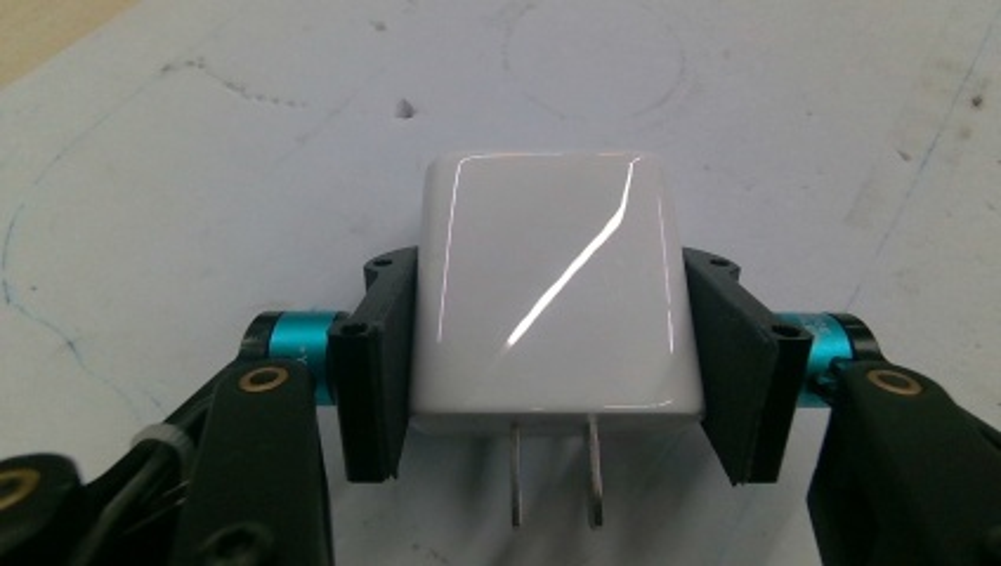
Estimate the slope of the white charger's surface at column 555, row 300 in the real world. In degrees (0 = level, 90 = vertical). 2°
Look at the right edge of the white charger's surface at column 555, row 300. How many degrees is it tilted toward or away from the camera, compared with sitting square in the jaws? toward by 1°
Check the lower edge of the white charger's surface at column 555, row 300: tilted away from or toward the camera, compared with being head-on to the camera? toward
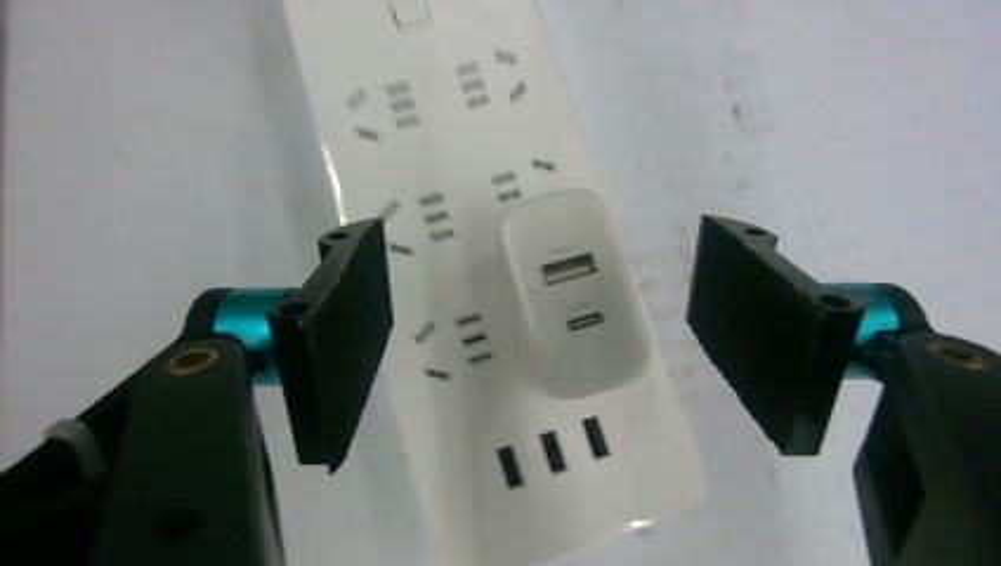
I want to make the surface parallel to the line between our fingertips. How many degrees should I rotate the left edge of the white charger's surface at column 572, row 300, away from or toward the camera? 0°
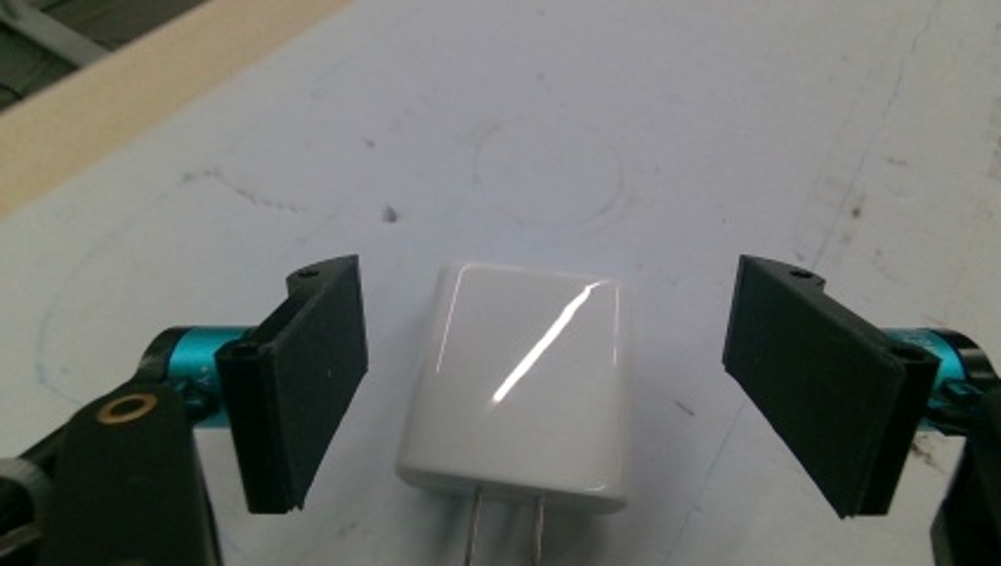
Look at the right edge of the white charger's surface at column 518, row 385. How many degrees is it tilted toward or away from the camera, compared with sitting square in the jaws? away by 2°
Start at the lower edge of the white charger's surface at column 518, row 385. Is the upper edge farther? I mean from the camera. yes
